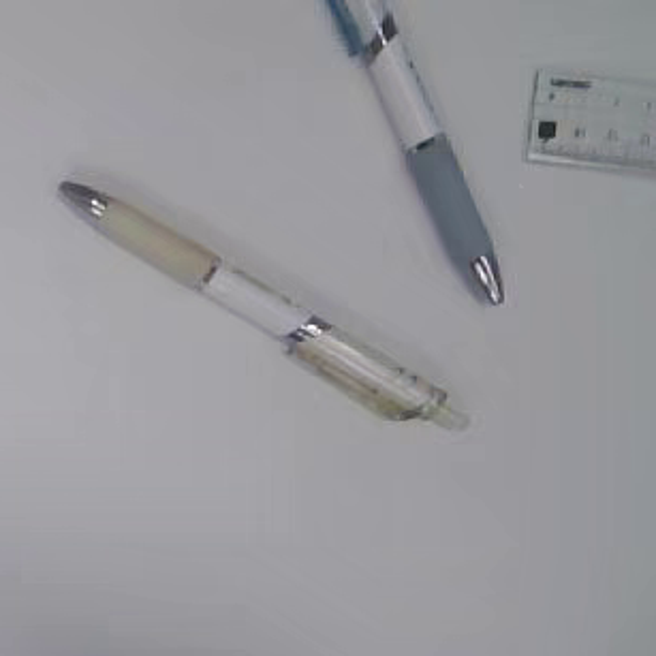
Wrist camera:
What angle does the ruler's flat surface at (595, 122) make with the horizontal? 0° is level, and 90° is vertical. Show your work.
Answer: Normal (right, down, forward): (0.31, -0.08, -0.95)
Up: (0.32, -0.08, -0.94)
Result: 1°
